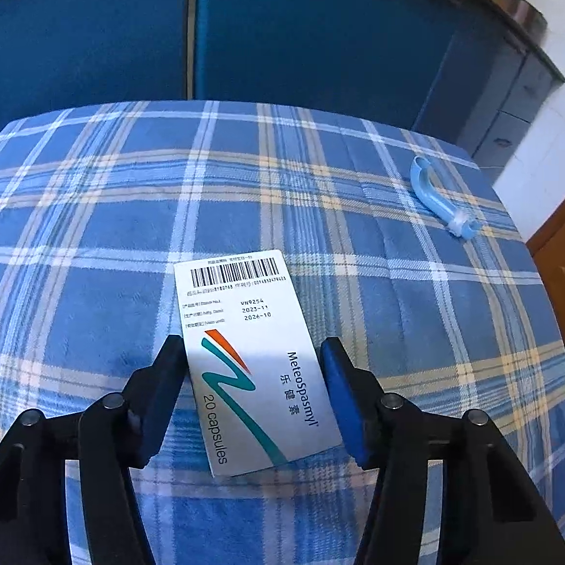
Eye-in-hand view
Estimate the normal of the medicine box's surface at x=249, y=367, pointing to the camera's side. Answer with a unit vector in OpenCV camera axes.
(0.13, -0.45, -0.88)
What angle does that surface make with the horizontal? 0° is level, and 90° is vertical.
5 deg
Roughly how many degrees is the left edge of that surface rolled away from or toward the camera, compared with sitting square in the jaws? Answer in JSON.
{"direction": "toward", "degrees": 2}
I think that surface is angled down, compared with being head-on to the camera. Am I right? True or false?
False
